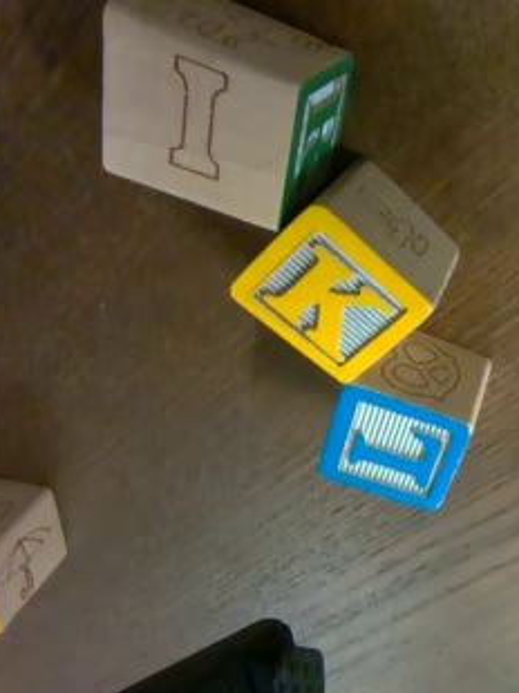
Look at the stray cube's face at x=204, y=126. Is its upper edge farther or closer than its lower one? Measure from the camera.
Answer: closer
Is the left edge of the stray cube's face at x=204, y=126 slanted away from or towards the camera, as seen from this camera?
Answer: away
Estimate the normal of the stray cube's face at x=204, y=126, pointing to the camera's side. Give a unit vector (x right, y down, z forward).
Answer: (-0.37, 0.52, -0.77)
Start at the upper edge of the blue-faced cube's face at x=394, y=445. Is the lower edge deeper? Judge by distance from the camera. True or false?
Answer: true
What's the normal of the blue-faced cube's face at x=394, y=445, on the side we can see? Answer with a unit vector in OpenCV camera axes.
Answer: (-0.36, 0.51, -0.78)
